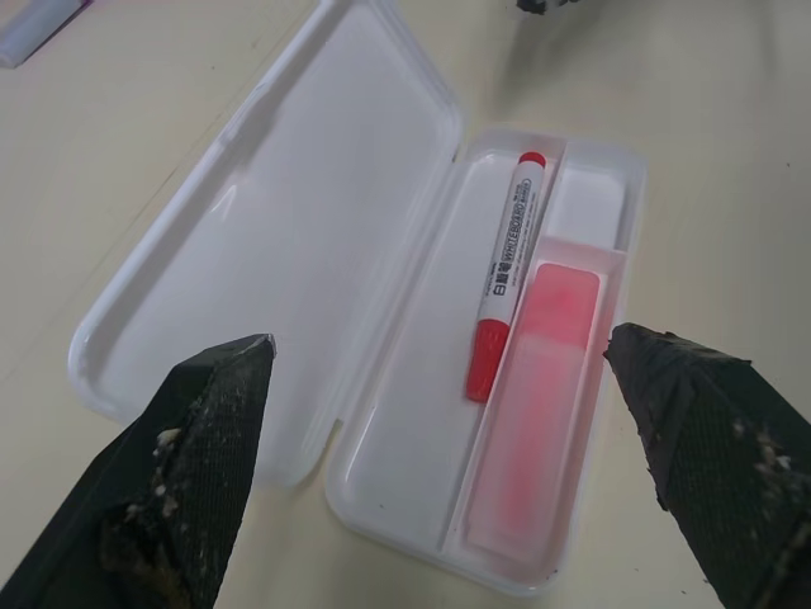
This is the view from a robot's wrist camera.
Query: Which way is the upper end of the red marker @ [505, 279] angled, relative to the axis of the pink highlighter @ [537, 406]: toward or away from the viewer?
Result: away from the viewer
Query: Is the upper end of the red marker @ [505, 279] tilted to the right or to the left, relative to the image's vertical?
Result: to the right
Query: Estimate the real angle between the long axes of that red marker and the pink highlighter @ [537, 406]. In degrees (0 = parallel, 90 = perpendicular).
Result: 8°
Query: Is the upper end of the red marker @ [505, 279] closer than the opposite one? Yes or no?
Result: no
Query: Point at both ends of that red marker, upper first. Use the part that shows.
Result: [535, 152] and [475, 401]
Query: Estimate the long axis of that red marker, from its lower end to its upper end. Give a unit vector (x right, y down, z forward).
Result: (0.29, -0.86, 0.42)
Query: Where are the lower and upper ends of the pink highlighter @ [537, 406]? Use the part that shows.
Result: [503, 555] and [568, 267]
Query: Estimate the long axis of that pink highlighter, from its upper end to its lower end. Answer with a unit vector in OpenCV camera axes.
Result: (-0.29, 0.91, -0.29)
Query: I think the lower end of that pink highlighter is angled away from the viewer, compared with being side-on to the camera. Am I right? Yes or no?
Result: no
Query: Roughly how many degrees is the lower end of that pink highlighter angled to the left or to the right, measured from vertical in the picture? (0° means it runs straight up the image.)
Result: 13° to the left
